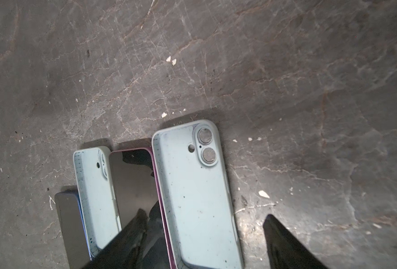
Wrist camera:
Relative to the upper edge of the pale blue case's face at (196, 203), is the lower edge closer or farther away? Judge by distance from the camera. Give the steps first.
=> Normal (right, down, forward): x=-0.44, y=0.11, z=-0.89
Result: Farther away.
